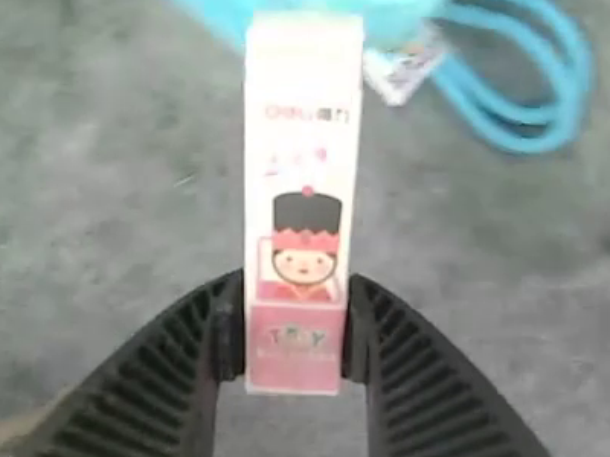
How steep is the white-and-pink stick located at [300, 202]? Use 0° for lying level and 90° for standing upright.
13 degrees
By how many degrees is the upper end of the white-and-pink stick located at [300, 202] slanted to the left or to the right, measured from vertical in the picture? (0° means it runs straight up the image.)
1 degree to the right
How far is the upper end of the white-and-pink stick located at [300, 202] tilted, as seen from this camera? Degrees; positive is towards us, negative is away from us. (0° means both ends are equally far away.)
27
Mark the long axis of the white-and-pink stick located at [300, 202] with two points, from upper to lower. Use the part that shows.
[304, 13] and [295, 393]
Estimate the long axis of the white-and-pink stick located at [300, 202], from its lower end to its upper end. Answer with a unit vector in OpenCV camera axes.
(0.02, -0.89, -0.46)
